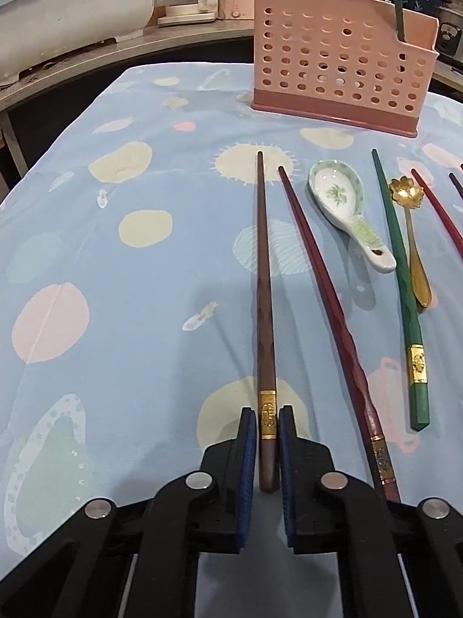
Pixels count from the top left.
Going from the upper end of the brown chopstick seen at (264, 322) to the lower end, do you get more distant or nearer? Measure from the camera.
nearer
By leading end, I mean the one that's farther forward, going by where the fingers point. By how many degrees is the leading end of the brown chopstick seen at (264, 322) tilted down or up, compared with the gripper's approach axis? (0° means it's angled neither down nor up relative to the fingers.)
41° up
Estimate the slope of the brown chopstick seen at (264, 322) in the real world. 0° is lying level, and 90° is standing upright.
1°
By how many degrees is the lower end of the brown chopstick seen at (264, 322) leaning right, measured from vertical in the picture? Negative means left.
2
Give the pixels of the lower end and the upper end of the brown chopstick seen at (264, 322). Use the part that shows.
(270, 493) and (259, 151)
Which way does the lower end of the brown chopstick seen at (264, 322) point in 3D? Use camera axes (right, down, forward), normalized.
x=-0.03, y=0.80, z=-0.60
